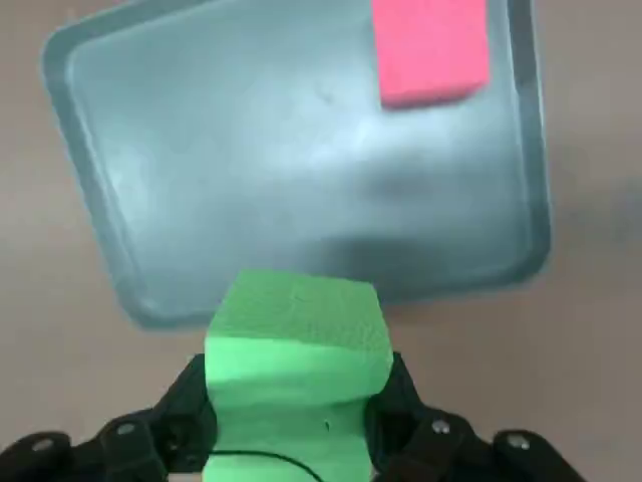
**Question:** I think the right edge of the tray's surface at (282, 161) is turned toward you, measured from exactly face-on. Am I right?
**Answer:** yes

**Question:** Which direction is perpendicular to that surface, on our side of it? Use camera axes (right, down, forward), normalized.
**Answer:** [-0.18, 0.22, -0.96]

